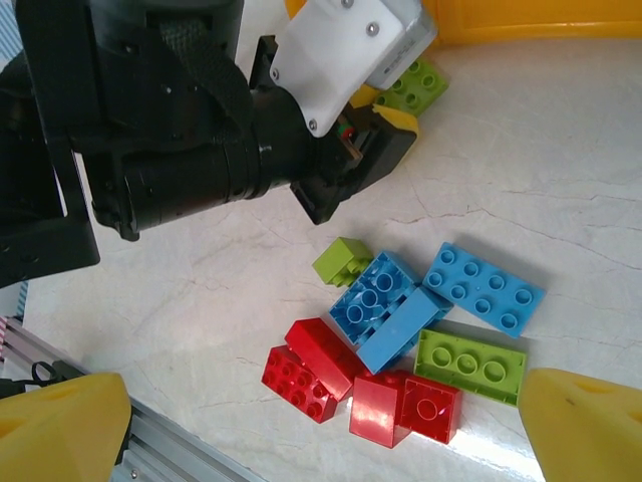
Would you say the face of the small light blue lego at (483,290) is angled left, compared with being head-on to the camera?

yes

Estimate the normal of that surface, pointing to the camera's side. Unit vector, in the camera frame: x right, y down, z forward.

[-0.56, -0.10, -0.83]

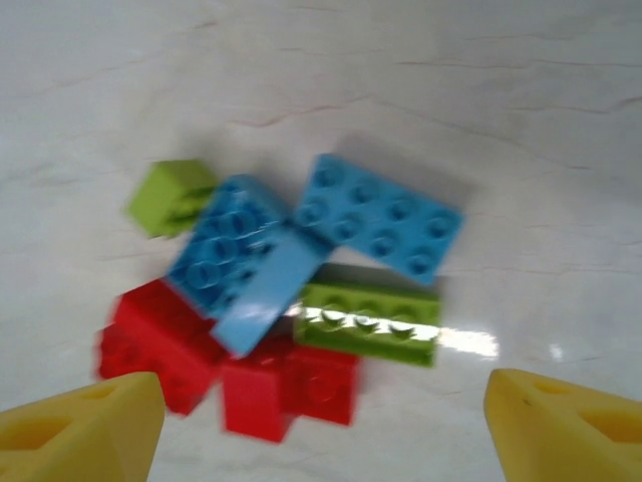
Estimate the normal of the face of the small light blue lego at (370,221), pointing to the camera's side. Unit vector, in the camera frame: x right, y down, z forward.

[-0.29, 0.19, -0.94]

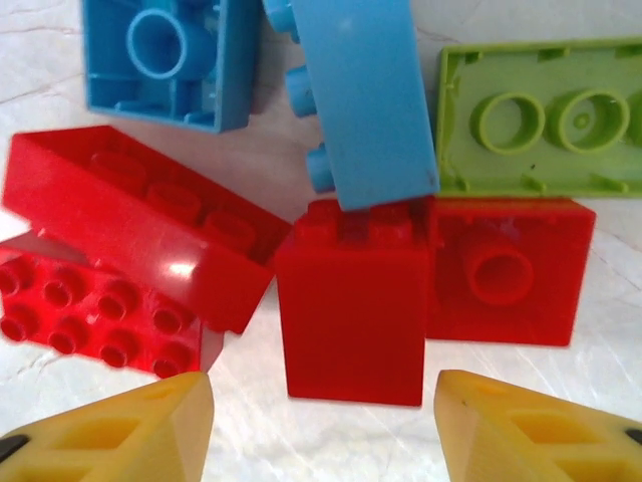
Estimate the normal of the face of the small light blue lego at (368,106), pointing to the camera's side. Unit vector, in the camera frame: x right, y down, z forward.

[-0.16, 0.33, -0.93]

